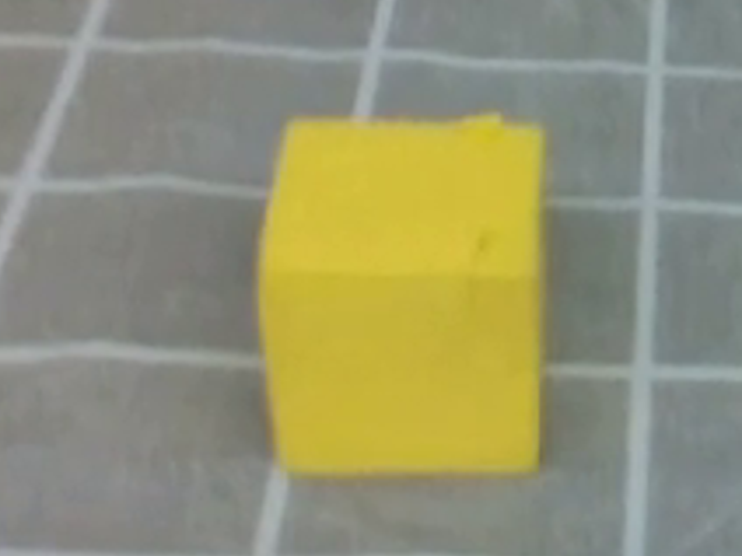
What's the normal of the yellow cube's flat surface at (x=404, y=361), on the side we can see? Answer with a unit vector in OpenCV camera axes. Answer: (-0.08, 0.62, -0.78)
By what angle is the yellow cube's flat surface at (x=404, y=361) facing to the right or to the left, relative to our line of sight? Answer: 5 degrees left
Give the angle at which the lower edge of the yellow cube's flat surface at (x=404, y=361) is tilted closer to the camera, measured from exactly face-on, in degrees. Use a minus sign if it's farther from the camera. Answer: -40
